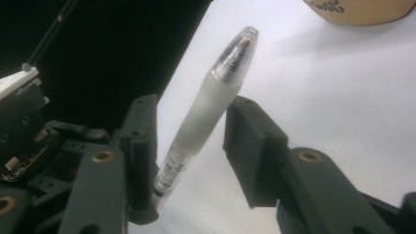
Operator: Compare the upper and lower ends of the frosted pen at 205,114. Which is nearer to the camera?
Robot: upper
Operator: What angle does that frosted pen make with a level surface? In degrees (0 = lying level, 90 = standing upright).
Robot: 16°
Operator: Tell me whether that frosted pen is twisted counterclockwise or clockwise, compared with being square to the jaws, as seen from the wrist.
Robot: clockwise
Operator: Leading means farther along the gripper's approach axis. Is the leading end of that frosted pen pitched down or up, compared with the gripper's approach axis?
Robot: down
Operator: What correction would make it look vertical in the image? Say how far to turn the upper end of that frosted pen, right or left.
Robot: turn it 31° left
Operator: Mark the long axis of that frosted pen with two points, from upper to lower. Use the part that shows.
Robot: 256,29 and 154,197
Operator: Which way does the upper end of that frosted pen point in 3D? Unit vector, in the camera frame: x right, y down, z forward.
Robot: x=0.42, y=-0.67, z=-0.61
